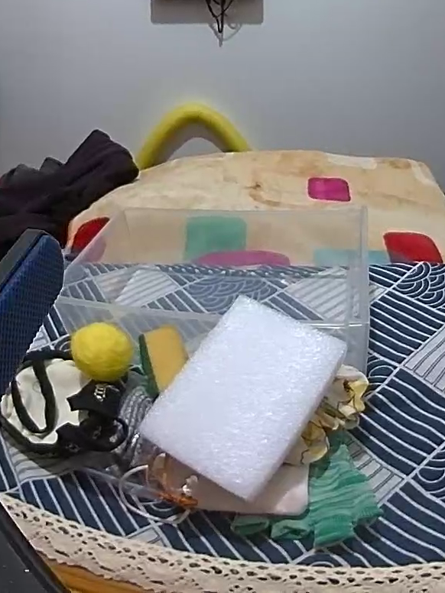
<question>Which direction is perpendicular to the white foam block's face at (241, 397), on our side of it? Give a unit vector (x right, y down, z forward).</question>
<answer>[-0.14, -0.50, -0.85]</answer>
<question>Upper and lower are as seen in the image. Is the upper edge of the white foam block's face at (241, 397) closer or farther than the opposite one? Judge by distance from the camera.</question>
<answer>Farther</answer>
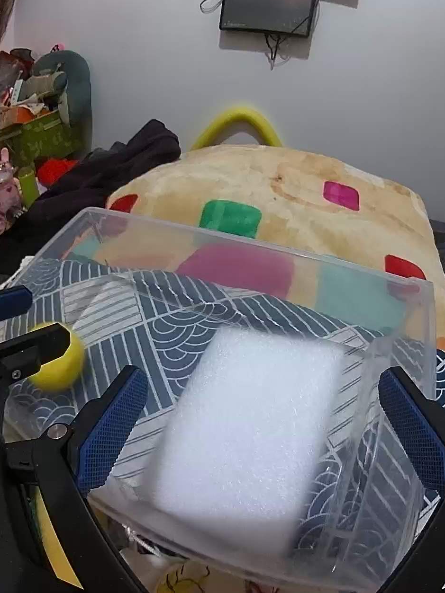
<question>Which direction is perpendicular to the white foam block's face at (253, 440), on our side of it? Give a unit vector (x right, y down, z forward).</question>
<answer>[-0.08, -0.64, -0.76]</answer>
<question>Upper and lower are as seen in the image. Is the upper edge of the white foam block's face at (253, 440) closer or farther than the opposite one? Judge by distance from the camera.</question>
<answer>Farther</answer>
